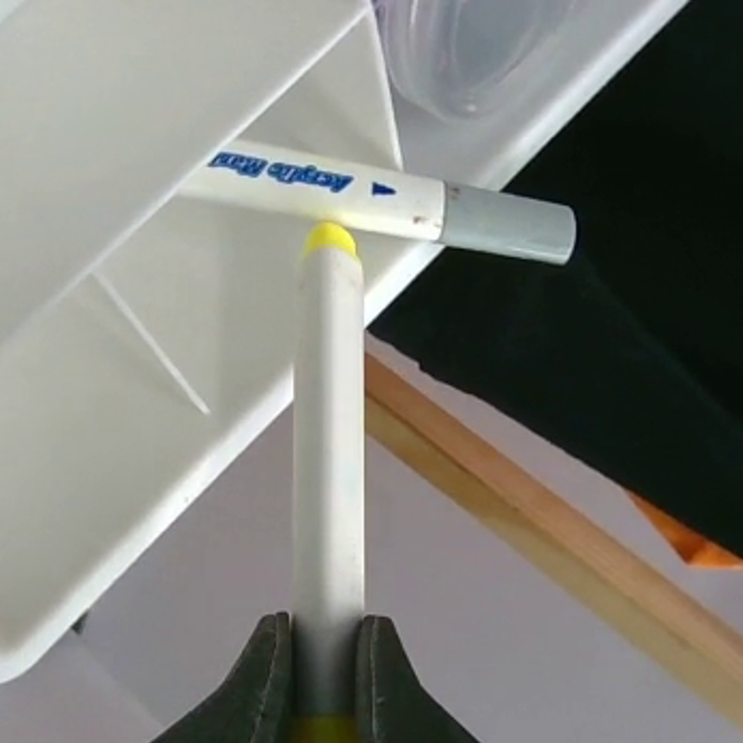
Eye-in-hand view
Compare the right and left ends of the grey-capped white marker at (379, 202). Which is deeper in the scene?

The right end.

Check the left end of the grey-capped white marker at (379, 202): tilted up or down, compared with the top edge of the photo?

Up.

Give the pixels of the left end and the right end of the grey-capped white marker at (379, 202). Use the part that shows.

(181, 162) and (574, 242)

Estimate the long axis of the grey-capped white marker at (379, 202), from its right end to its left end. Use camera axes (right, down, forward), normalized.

x=-0.95, y=-0.13, z=-0.29

